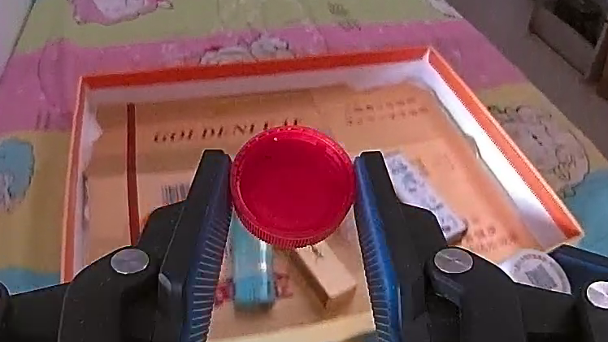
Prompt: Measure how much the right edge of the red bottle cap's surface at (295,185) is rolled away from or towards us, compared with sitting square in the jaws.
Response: towards by 1 deg

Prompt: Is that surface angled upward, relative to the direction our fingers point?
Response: yes

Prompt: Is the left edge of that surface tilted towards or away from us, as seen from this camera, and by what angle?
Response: away by 1 deg

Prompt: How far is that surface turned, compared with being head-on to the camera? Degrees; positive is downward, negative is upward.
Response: -4

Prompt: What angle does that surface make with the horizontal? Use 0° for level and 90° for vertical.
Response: 39 deg

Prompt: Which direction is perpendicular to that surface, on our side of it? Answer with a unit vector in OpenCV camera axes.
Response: (0.01, -0.10, -0.99)

